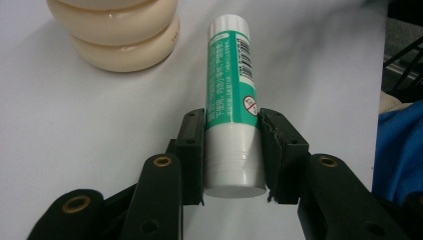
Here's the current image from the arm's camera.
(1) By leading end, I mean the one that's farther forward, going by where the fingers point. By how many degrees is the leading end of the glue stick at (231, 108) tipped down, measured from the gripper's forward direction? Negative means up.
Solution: -45
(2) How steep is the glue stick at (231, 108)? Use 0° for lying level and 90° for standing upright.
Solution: 0°
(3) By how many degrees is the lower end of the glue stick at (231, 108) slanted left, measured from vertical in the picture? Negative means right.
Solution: -3
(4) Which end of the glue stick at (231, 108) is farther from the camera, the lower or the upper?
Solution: the upper end
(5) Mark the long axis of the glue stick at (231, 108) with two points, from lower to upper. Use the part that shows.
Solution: (236, 197) and (227, 15)
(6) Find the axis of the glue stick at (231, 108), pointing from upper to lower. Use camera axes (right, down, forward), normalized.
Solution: [0.00, 0.89, -0.45]
